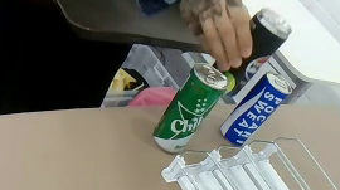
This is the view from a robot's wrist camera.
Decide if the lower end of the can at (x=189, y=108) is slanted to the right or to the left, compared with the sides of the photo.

left

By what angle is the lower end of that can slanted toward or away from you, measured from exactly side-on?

31 degrees away

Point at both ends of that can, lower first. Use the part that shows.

(x=163, y=149) and (x=215, y=68)

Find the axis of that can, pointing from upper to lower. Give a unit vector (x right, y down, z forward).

[-0.44, 0.74, 0.51]

